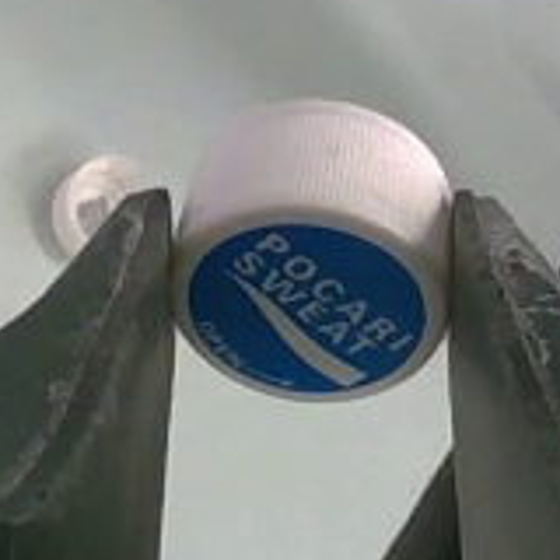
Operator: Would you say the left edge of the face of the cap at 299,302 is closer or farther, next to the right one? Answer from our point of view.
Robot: farther
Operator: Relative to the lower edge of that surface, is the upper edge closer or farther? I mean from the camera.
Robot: closer
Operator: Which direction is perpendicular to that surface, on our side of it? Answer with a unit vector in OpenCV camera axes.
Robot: (-0.11, 0.67, -0.73)
